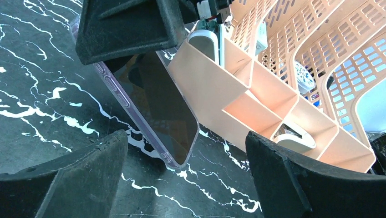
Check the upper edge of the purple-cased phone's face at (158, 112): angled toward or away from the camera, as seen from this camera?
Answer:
Away from the camera.
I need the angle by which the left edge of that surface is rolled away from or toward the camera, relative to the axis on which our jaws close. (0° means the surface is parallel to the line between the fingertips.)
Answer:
55 degrees toward the camera.
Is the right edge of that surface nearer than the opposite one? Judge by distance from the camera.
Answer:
Nope.
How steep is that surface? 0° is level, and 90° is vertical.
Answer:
26 degrees.
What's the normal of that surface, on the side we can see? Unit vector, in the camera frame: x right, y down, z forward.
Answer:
[0.83, -0.24, -0.51]
